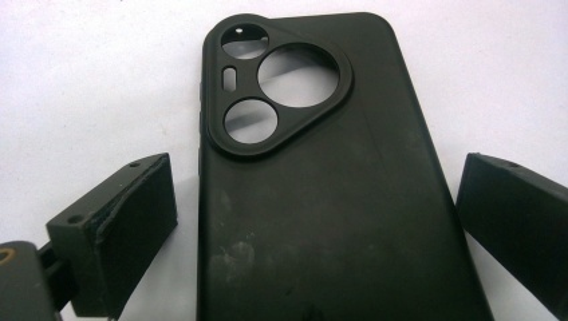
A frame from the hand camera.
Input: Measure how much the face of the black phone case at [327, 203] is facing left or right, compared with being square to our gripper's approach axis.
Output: 1 degree left
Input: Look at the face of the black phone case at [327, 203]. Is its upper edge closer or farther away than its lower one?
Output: Farther away
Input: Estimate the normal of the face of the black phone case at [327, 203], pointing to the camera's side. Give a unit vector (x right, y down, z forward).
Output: x=-0.01, y=-0.41, z=-0.91
